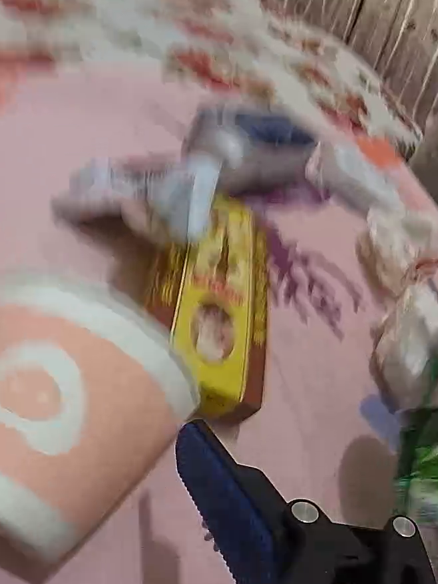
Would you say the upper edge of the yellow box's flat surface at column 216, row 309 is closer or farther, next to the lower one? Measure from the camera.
Farther
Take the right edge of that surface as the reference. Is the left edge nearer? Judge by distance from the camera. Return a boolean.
True
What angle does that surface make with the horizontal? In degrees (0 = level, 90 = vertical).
2 deg
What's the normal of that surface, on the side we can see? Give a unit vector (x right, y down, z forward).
x=0.45, y=-0.61, z=-0.65
